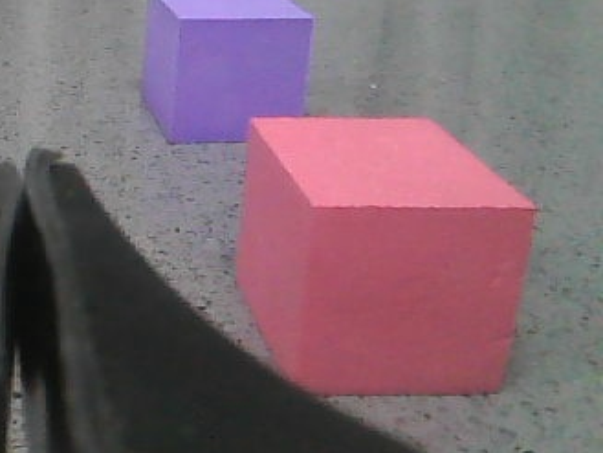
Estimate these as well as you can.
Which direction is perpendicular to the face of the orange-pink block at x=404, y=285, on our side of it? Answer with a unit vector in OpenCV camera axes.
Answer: (0.26, 0.50, -0.83)
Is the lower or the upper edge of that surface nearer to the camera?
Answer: The upper edge
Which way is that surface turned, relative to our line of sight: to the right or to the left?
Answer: Right
